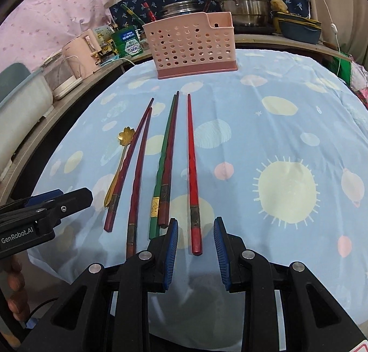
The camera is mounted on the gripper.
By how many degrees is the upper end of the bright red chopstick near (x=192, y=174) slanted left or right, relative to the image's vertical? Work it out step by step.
Ends: upper (x=188, y=94); lower (x=197, y=255)
Result: Left by 3 degrees.

